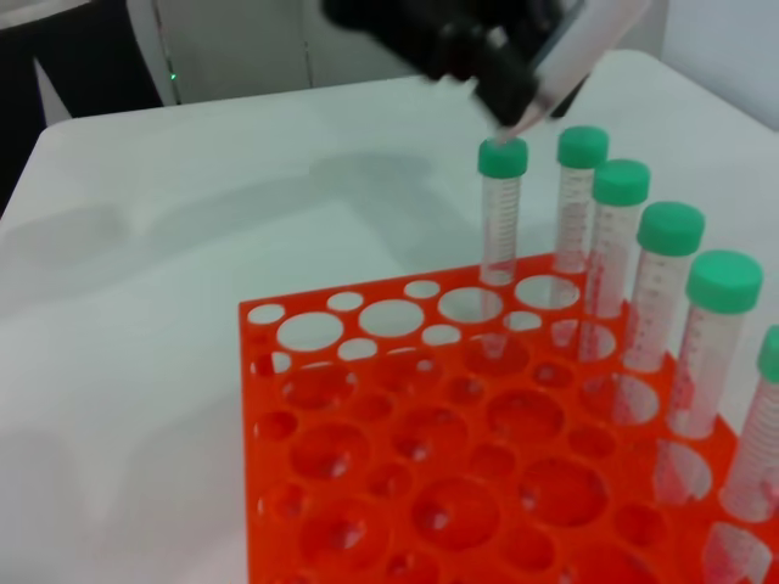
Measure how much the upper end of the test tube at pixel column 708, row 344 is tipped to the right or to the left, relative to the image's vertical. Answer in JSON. {"direction": "right", "degrees": 14}
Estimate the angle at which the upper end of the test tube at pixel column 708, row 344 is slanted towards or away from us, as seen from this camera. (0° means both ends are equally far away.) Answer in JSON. {"direction": "towards", "degrees": 39}
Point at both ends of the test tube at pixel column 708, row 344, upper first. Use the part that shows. column 732, row 251 and column 684, row 436
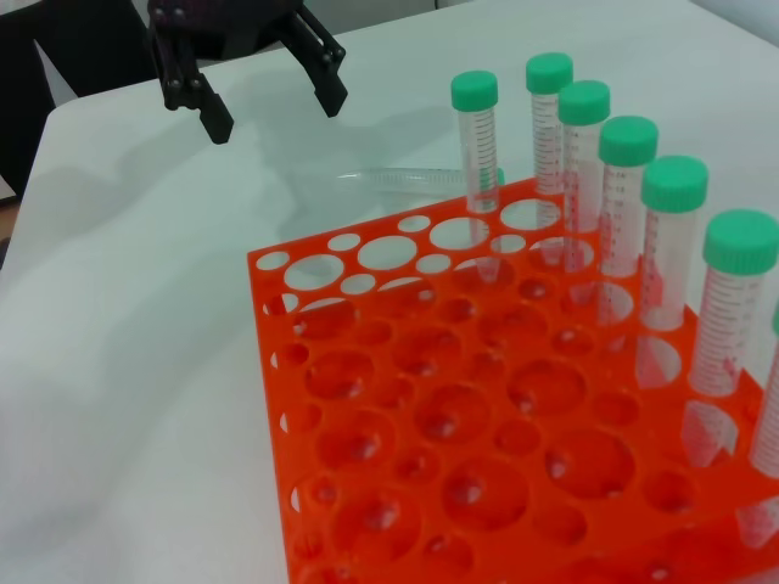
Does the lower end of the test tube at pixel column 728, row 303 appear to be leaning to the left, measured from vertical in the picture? Yes.
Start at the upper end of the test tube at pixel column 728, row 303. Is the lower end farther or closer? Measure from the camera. Farther.
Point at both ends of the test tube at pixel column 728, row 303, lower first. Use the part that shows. column 710, row 395 and column 747, row 209
